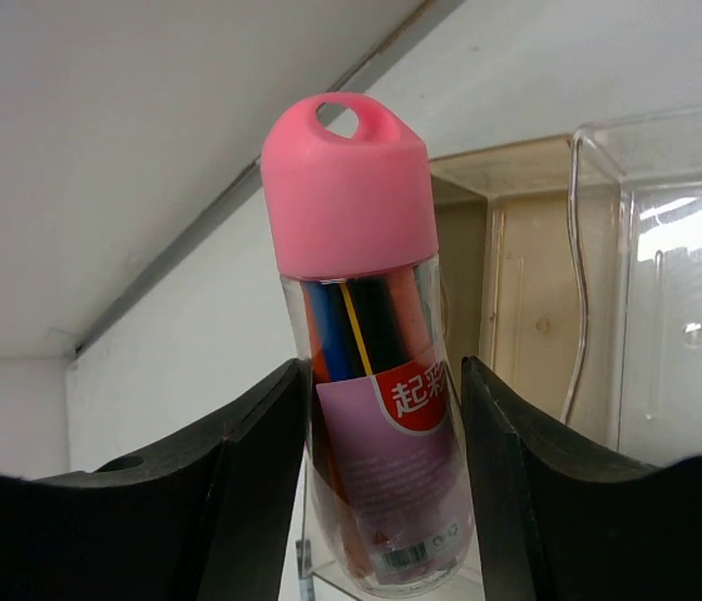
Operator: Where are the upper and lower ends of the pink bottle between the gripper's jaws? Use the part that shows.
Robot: column 341, row 92 and column 403, row 597
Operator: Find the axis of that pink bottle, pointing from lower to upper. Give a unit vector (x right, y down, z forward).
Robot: x=-0.13, y=-0.97, z=-0.21
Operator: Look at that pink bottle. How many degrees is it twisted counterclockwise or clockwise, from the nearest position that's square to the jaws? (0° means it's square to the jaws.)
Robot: CCW by 6°.
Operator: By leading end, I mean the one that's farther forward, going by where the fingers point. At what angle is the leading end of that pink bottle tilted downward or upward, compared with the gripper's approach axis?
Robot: Up by 53°.
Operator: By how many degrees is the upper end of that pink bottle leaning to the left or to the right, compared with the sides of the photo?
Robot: Left by 7°.
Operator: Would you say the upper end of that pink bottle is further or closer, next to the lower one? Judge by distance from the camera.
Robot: Closer.
